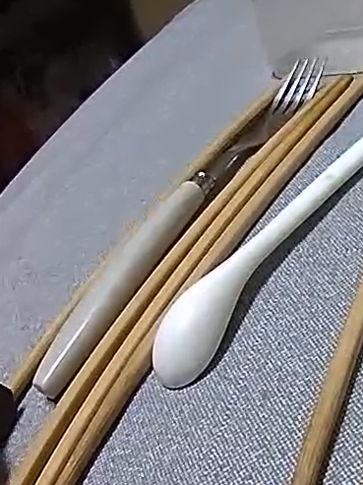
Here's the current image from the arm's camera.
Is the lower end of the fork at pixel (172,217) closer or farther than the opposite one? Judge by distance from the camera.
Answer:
closer
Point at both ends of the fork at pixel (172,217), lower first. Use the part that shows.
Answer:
(38,389) and (330,65)
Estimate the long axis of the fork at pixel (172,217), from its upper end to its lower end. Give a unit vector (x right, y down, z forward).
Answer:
(-0.57, 0.63, -0.53)
